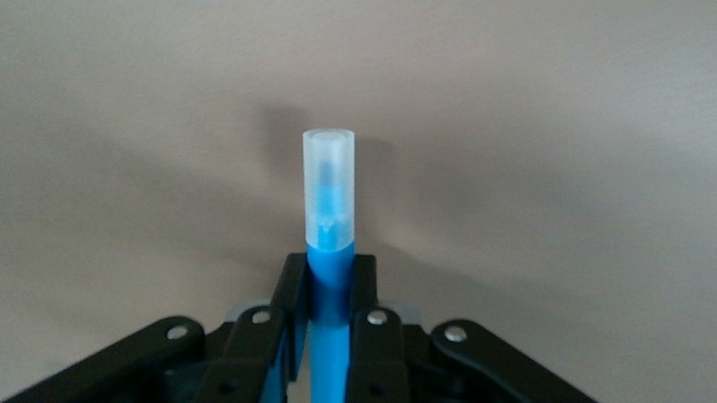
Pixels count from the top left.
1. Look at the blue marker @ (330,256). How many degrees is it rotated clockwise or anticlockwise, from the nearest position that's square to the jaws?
clockwise by 2°
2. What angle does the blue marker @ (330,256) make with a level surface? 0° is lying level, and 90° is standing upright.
4°
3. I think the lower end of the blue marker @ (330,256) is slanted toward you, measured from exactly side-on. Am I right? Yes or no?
no
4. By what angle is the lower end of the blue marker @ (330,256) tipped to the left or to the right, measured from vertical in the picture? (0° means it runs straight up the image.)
0°
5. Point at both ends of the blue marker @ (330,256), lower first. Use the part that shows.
(329,402) and (331,130)
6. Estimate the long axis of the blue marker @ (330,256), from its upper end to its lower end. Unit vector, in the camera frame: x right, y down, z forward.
x=-0.01, y=0.96, z=0.29
